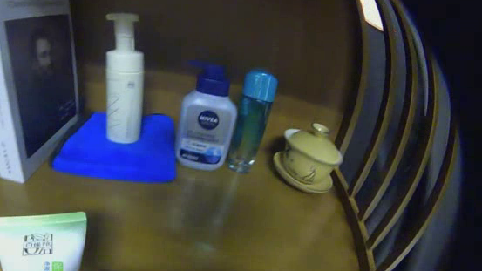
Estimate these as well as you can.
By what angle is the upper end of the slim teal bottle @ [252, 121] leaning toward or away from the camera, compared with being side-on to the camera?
toward by 23°
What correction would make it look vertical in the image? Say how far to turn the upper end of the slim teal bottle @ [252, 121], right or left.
turn it left by 14°
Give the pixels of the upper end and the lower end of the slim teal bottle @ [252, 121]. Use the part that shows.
[261, 70] and [236, 171]
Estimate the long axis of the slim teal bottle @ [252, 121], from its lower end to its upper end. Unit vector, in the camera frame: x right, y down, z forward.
[0.26, -0.87, -0.43]
